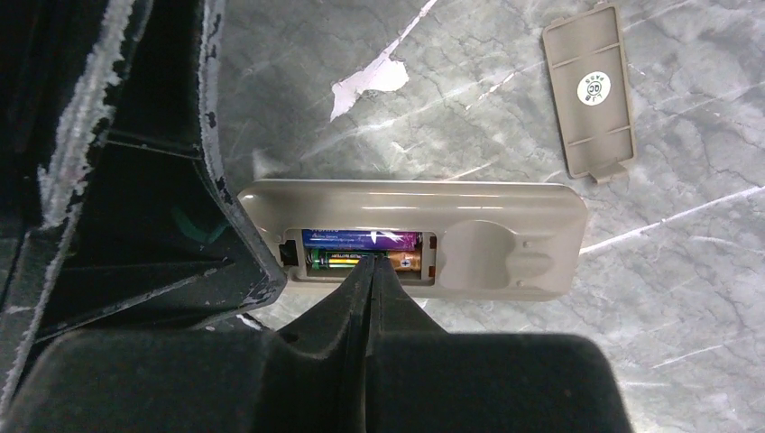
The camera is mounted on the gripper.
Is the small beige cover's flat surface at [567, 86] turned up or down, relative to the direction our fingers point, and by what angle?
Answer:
26° up.
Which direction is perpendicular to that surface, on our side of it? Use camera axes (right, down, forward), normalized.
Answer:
(-0.10, 0.40, -0.91)
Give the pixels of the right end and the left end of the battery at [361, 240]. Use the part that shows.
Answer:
[419, 240] and [302, 240]
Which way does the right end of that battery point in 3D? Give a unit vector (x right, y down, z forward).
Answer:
(1.00, 0.00, -0.07)
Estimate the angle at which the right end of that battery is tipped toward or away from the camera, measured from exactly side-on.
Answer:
7° toward the camera.
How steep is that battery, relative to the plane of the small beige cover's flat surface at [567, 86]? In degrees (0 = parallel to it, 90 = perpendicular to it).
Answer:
2°.
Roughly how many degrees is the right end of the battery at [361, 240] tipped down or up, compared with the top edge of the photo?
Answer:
0°.
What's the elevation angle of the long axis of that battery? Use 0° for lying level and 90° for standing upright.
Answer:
1°.
